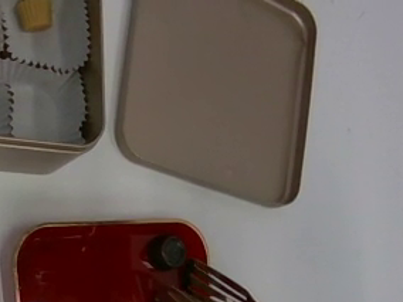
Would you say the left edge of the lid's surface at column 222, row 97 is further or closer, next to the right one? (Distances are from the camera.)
closer
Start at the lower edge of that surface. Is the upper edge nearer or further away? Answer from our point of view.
further away
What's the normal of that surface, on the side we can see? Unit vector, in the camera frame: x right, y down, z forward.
[0.63, -0.26, -0.73]
